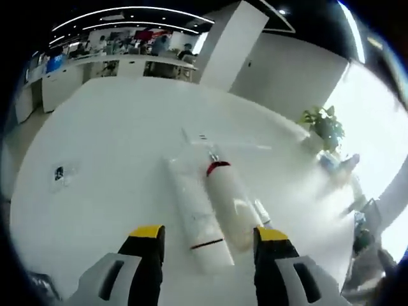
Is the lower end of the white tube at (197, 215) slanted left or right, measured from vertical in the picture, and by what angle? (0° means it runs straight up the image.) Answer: Right by 22 deg.
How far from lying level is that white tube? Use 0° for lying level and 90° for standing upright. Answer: 8 deg.
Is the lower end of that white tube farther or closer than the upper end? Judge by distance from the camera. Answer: Closer.
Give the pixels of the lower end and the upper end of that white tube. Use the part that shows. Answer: (221, 269) and (176, 159)
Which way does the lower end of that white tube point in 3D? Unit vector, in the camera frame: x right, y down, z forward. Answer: (0.35, 0.58, -0.74)
